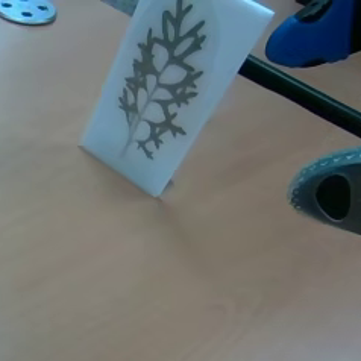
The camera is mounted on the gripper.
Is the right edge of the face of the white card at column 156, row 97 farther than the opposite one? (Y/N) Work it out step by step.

Normal (right, down, forward): [-0.48, 0.32, -0.82]
Result: N

